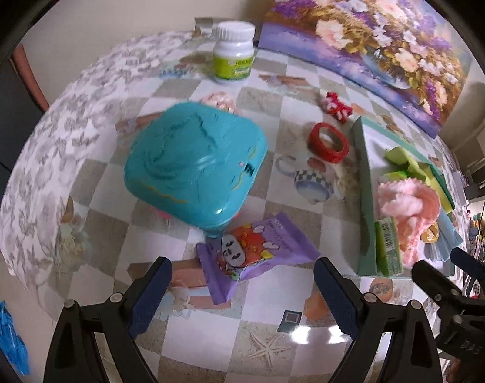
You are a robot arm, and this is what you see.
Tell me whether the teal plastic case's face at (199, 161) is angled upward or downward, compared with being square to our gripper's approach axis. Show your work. Normal (right, down, forward): (0.16, -0.33, -0.93)
Fingers: (-0.02, -0.18, 0.98)
Result: Upward
